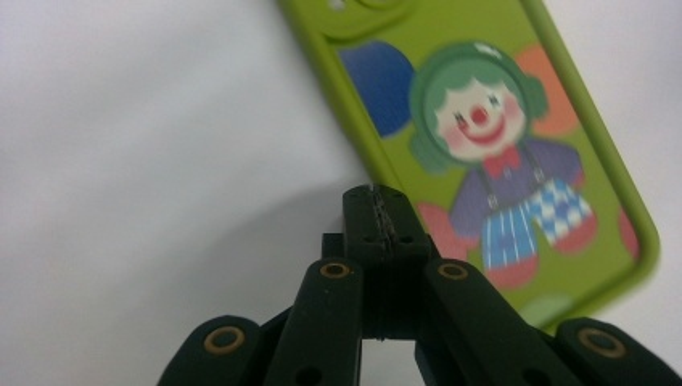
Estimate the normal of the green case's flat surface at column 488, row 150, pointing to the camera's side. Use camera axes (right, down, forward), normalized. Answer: (0.12, -0.03, -0.99)
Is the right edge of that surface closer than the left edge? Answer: no
